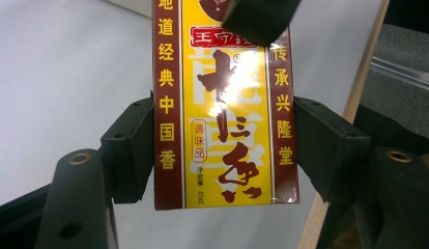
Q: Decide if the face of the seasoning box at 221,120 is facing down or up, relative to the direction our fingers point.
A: up
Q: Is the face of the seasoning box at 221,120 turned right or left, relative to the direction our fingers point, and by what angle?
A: right by 7 deg
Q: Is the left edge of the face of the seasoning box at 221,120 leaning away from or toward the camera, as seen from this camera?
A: toward
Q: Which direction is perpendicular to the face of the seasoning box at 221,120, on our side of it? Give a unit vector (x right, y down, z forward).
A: x=0.13, y=-0.09, z=-0.99
